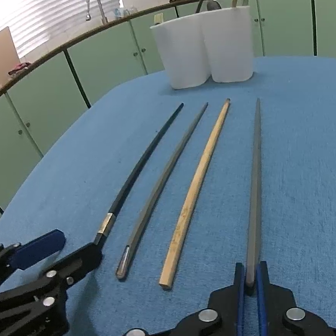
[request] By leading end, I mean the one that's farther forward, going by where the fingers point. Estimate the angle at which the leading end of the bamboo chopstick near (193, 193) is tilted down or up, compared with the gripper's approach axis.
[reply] up by 36 degrees
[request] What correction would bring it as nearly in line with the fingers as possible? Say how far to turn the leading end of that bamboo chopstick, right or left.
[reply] turn it left by 7 degrees
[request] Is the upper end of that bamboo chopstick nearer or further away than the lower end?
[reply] further away
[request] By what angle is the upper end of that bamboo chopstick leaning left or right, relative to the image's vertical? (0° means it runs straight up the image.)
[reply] right by 19 degrees
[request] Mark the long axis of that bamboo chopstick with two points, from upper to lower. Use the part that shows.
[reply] (229, 100) and (164, 289)
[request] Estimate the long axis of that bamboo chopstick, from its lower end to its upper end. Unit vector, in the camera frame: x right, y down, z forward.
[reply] [0.33, -0.65, 0.68]
